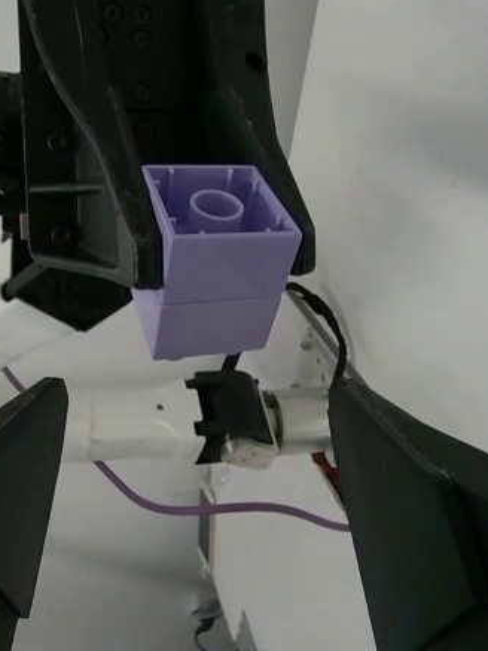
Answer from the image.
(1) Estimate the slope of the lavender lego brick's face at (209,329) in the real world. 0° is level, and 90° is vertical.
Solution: 89 degrees.
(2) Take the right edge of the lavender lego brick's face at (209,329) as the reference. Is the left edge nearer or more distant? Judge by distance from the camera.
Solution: Nearer.
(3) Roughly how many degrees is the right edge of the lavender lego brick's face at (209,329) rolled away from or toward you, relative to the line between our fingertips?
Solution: 12 degrees away.
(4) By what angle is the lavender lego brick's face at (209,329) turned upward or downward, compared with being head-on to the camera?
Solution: 49 degrees down.
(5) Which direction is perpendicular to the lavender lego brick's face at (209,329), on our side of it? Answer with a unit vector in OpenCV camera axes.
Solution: [0.26, 0.73, -0.63]
